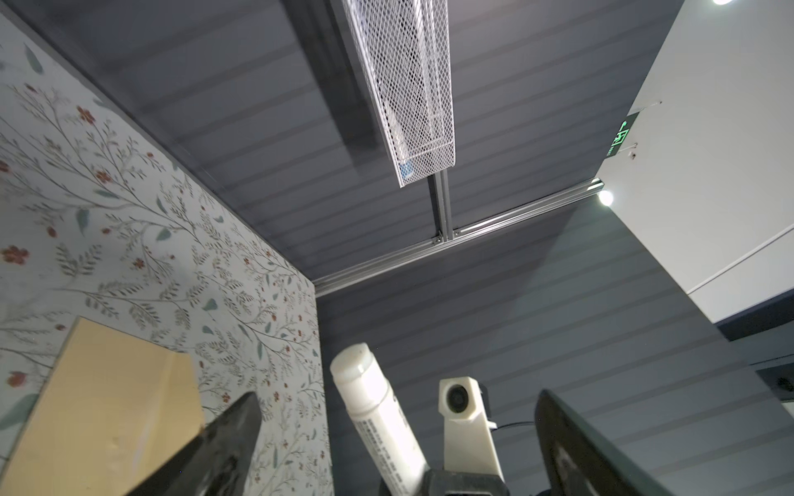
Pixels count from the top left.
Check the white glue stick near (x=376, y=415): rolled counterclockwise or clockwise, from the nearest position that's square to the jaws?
CCW.
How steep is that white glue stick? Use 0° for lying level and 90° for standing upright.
5 degrees.
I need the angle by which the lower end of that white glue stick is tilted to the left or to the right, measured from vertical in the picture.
Right by 27 degrees.
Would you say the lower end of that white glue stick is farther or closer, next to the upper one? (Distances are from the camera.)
Farther.
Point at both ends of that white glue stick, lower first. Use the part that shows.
(x=417, y=492) and (x=343, y=350)
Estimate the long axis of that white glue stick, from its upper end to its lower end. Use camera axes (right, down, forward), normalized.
(0.41, 0.89, 0.20)
